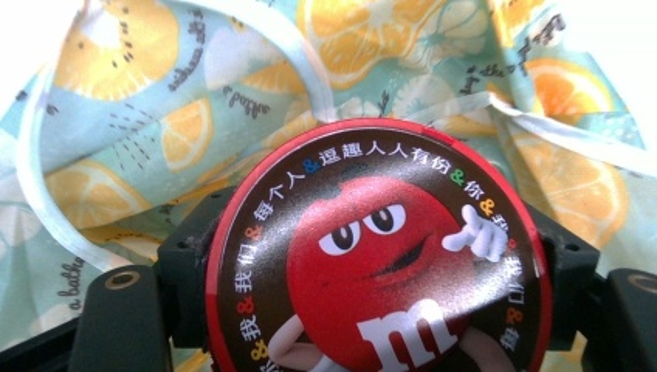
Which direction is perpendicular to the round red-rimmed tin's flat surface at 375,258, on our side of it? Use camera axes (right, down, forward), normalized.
x=0.04, y=-0.18, z=-0.98
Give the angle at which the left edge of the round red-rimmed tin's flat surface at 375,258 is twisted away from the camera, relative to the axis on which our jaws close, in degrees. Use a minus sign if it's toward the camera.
-2
